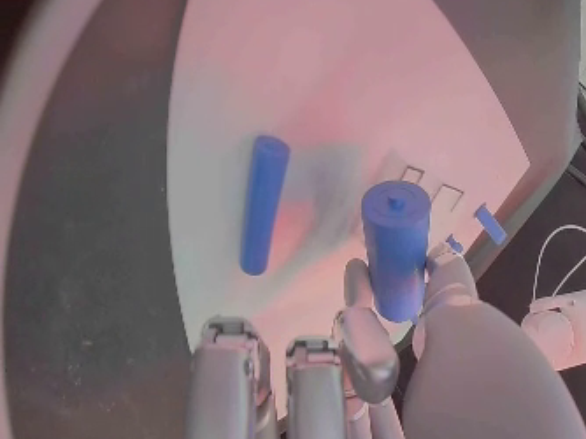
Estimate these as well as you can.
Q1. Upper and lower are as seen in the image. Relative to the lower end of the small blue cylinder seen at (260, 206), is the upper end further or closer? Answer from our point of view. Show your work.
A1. Ends: upper (275, 137); lower (251, 275)
Axis, lower to upper (right, down, forward): (0.24, -0.81, -0.54)
Result: closer

